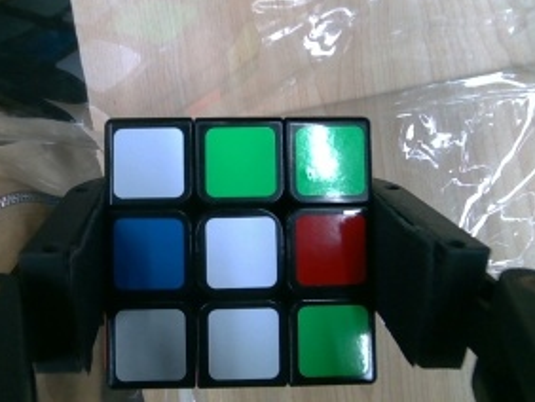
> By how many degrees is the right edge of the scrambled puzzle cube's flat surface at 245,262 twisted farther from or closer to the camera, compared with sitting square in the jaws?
0 degrees
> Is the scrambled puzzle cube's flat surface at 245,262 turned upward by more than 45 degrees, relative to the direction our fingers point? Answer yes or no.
no
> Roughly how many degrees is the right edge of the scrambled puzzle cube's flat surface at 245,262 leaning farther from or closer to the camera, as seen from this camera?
farther from the camera by 7 degrees
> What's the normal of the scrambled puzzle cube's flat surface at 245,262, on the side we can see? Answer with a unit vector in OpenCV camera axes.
[0.17, -0.01, -0.99]
